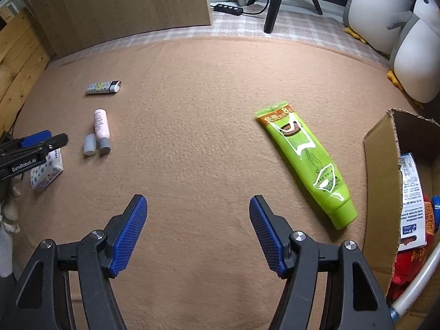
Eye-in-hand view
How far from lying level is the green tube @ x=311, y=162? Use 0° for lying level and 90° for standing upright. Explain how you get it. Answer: Ends: upper x=265, y=104; lower x=348, y=225
Axis, lower to upper (right, down, forward): [-0.40, -0.80, 0.45]
Up: [-0.11, -0.32, -0.94]
Result: 7 degrees
